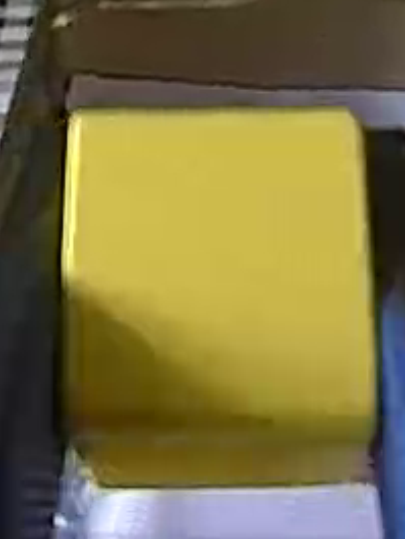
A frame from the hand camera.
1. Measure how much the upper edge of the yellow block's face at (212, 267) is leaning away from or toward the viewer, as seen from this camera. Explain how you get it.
Normal (right, down, forward): [-0.04, -0.27, -0.96]
Result: away by 16 degrees
